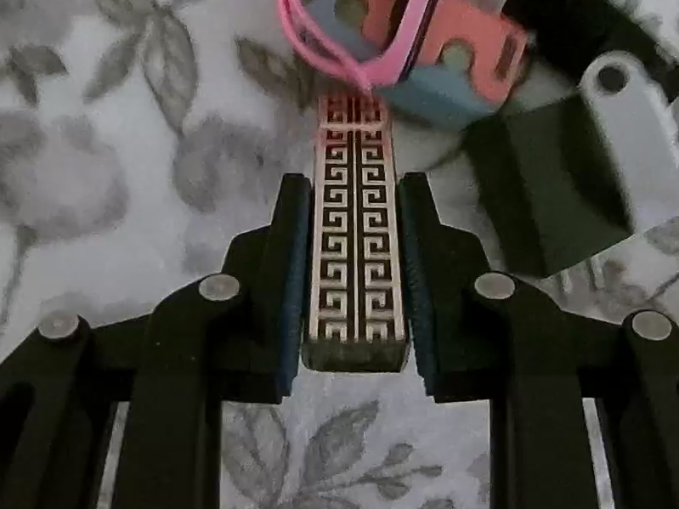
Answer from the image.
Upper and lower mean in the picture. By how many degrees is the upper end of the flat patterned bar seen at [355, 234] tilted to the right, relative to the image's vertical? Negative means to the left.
-1
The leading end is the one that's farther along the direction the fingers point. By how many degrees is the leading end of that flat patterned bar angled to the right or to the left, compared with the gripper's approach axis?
Right by 1°.
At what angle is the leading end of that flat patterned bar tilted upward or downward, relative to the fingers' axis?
Up by 11°.
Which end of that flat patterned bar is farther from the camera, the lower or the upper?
Upper.
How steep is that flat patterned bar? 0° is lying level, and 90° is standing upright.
42°.
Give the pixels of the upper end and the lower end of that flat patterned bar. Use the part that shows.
[353, 93] and [356, 373]
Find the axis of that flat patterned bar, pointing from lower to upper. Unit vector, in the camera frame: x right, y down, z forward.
(0.01, -0.74, 0.67)
